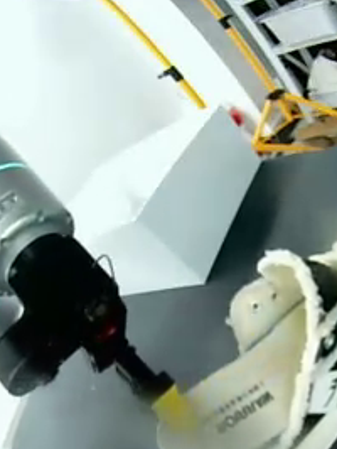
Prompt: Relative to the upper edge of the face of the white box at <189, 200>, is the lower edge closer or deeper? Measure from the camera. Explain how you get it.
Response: Normal (right, down, forward): (0.67, -0.20, -0.72)
Result: closer

